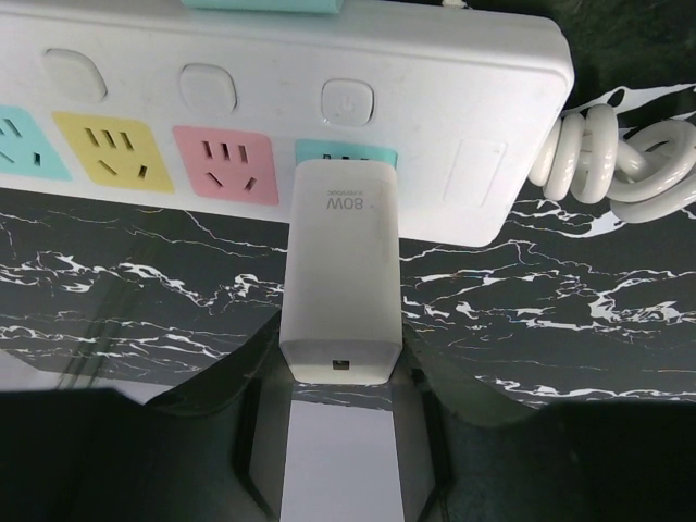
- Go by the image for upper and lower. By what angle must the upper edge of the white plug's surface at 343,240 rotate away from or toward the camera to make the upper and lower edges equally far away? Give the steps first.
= Normal (right, down, forward): (0.02, -0.43, -0.90)
Result: turn it toward the camera by 28°
